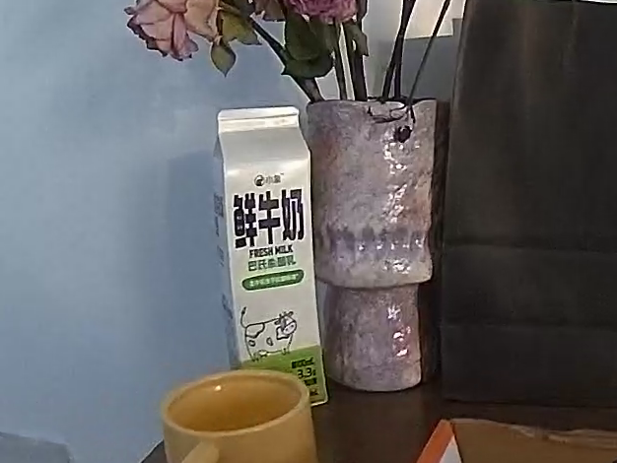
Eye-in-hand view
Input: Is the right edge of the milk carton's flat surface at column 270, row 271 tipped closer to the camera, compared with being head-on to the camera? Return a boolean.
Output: false
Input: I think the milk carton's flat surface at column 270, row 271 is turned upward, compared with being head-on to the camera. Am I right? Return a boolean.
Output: false
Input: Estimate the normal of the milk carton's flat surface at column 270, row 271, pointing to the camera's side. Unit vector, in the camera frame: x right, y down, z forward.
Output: (0.27, 0.13, -0.95)
